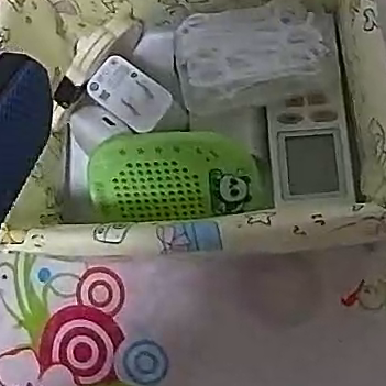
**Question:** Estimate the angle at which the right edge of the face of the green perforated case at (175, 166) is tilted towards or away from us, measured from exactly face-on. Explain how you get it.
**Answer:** Normal (right, down, forward): [-0.06, 0.56, -0.83]
Result: Towards us by 6 deg.

